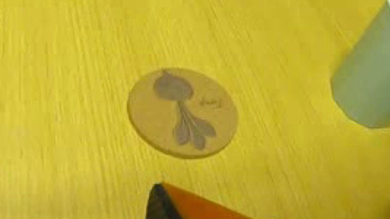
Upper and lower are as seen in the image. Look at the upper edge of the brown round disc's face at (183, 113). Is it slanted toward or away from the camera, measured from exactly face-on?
away

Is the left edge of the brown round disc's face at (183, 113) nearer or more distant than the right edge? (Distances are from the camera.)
nearer

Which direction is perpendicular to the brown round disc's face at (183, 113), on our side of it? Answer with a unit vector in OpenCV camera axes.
x=0.35, y=-0.56, z=-0.75

